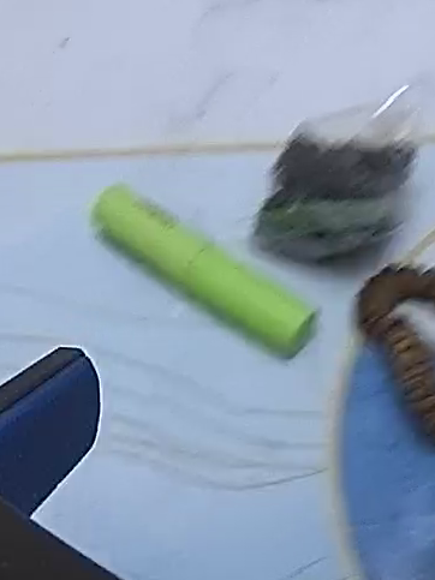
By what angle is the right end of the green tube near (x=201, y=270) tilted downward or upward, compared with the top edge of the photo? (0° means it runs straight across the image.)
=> 33° downward
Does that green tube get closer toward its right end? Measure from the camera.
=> yes
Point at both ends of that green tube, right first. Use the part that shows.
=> (x=309, y=338) and (x=95, y=200)
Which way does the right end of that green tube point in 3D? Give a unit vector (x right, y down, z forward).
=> [0.80, 0.51, -0.33]
